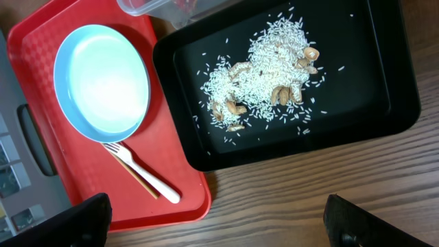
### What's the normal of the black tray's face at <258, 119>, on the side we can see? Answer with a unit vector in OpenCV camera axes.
x=-0.28, y=0.22, z=-0.94

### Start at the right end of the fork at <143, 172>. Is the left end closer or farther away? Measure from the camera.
Farther away

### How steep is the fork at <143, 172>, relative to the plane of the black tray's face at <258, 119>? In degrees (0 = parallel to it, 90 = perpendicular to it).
1 deg

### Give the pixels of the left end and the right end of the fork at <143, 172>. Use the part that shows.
<106, 141> and <178, 202>

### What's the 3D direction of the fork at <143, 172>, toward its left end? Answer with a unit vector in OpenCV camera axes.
x=-0.79, y=-0.60, z=0.12

